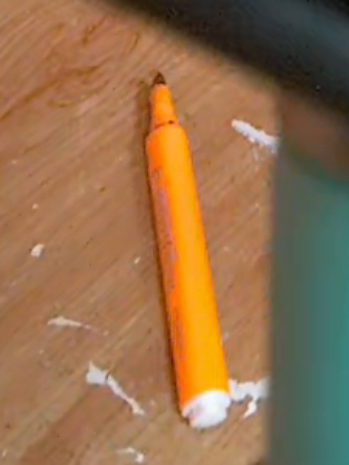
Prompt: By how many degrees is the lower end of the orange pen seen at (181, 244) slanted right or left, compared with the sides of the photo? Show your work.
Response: Ends: lower (207, 428); upper (157, 74)
Result: 8° right

